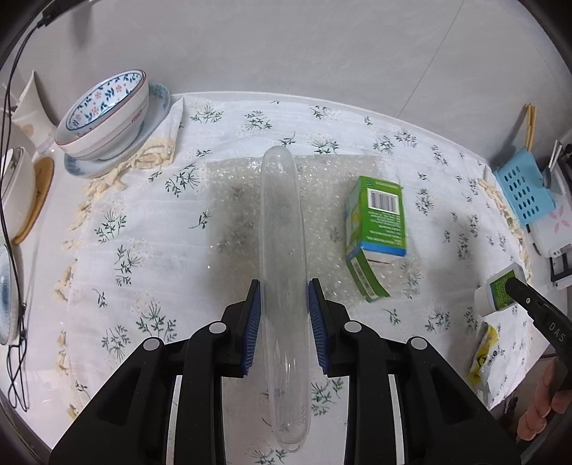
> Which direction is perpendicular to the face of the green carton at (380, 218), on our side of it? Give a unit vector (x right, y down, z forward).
(0.10, -0.34, -0.94)
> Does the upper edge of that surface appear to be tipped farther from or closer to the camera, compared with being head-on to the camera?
Farther.
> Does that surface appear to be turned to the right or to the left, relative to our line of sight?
Right.
